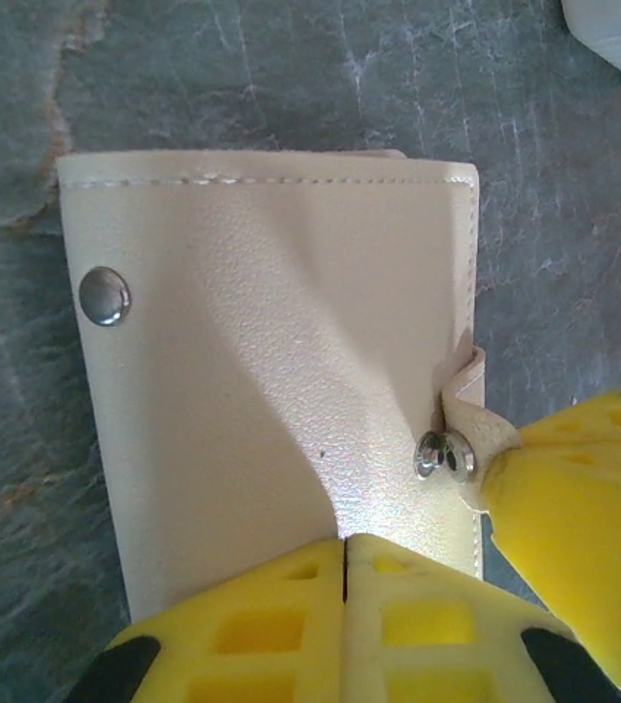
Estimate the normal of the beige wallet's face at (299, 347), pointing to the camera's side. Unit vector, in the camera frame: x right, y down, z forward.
x=0.63, y=0.13, z=-0.76

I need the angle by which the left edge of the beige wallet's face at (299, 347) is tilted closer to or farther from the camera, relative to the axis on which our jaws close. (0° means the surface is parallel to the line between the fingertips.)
44 deg closer to the camera

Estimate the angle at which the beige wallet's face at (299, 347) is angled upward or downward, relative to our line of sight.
9 deg downward

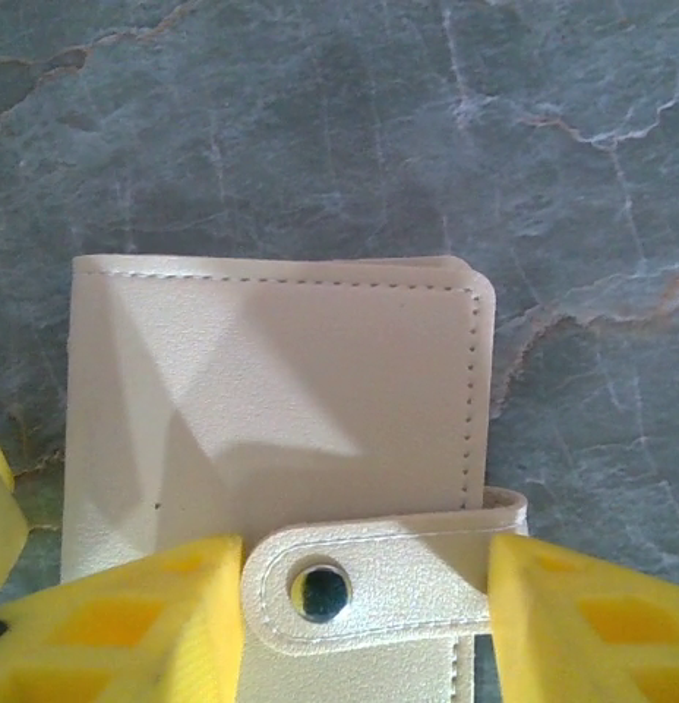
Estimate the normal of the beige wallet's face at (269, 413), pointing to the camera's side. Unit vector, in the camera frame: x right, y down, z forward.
x=-0.18, y=0.05, z=-0.98

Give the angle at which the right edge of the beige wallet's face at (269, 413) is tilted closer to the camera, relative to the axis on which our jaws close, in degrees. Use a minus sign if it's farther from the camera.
7

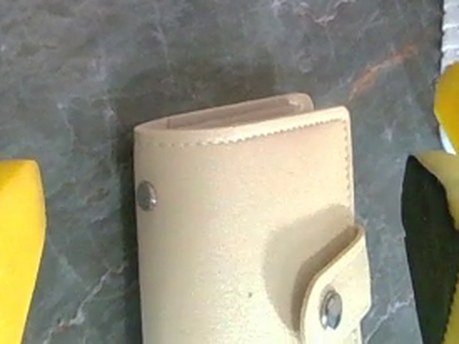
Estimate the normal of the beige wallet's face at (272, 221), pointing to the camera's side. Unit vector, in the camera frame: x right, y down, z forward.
x=0.68, y=0.09, z=-0.72

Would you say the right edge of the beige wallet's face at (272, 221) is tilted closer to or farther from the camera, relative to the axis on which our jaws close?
Farther from the camera

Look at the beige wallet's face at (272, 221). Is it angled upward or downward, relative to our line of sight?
Downward

